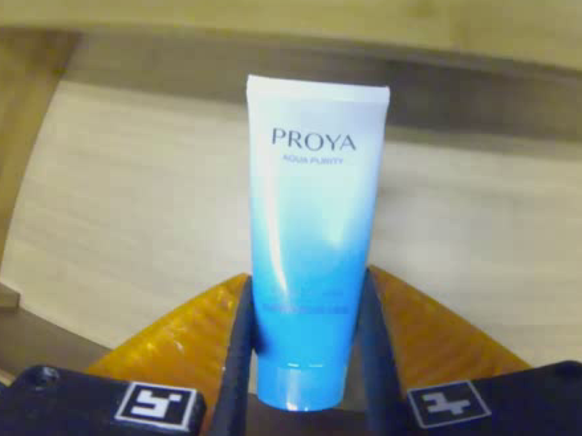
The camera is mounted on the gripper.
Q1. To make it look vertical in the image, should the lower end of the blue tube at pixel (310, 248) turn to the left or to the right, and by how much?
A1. turn it 4 degrees to the right

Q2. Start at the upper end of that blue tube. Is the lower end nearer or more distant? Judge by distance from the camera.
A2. more distant

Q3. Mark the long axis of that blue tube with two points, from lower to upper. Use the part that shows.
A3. (298, 412) and (321, 78)

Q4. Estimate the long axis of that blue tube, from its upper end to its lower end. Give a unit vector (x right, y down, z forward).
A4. [-0.05, 0.95, 0.31]

